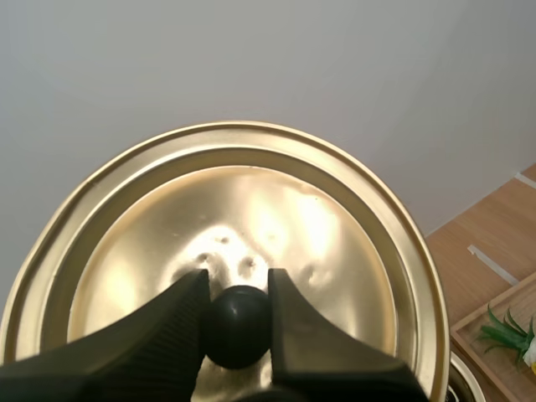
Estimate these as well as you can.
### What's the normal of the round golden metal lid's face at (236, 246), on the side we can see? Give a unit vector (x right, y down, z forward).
(0.02, -0.24, -0.97)

